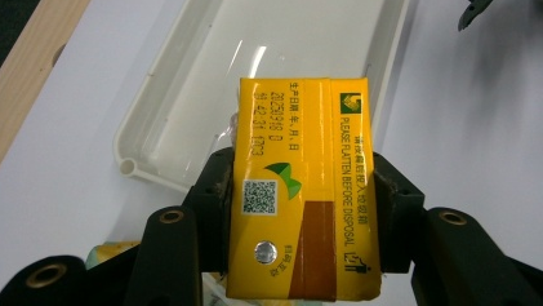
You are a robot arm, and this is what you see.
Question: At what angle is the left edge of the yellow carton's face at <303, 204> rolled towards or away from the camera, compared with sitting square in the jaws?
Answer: 2° away

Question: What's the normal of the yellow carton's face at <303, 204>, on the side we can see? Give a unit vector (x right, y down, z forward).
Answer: (-0.02, -0.28, -0.96)

